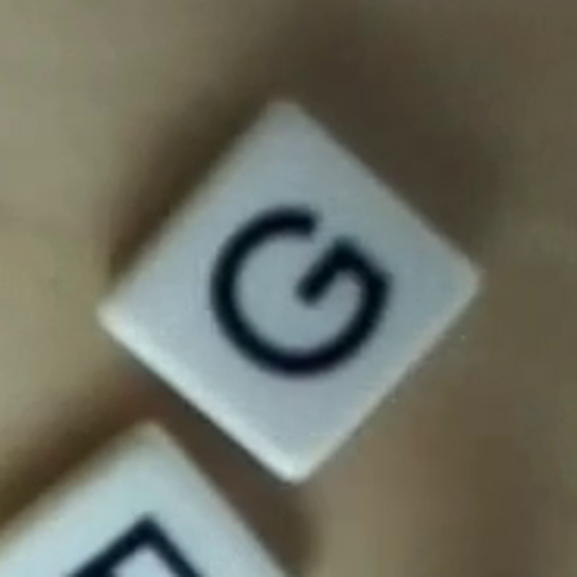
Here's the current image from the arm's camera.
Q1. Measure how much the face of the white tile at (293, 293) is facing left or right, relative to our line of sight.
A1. Right by 6°.

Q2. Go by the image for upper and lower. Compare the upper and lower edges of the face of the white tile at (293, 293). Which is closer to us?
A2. Upper.

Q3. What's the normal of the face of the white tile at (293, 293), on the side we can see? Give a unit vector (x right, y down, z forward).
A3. x=0.10, y=0.22, z=-0.97

